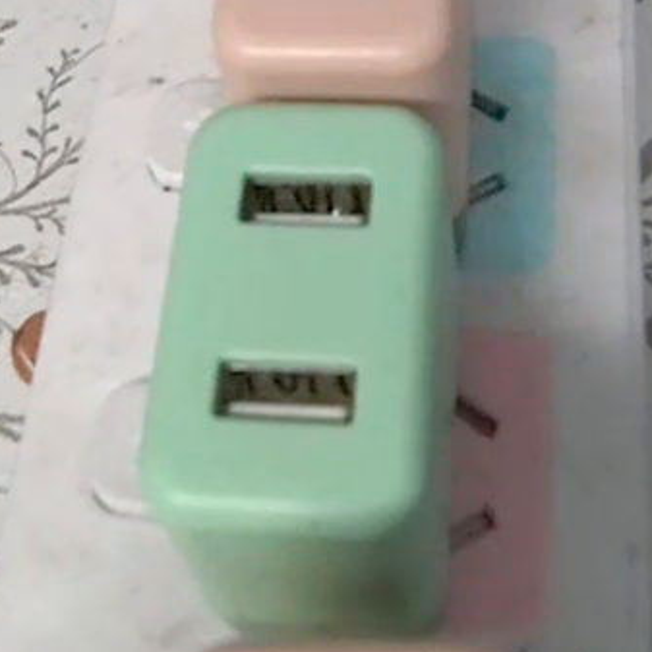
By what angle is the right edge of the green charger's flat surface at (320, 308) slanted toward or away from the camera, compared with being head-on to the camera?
8° toward the camera.
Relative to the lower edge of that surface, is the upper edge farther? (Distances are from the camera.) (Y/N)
Y
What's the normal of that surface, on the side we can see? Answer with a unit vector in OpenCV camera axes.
(-0.12, -0.39, -0.91)
